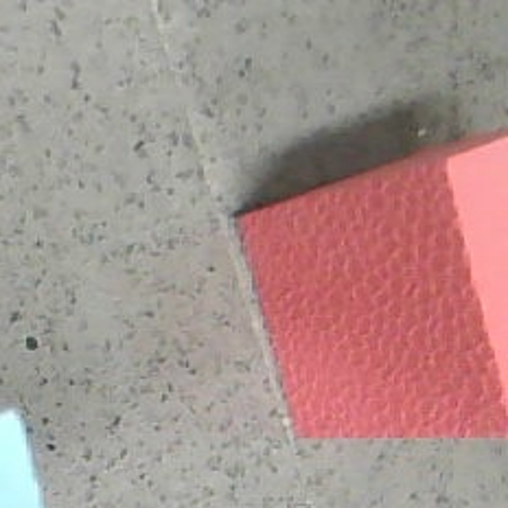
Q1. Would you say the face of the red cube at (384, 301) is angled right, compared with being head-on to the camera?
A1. no

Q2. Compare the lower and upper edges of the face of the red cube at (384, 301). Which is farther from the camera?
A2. lower

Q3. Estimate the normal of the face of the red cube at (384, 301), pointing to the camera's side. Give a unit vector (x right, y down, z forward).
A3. [-0.72, 0.25, -0.65]

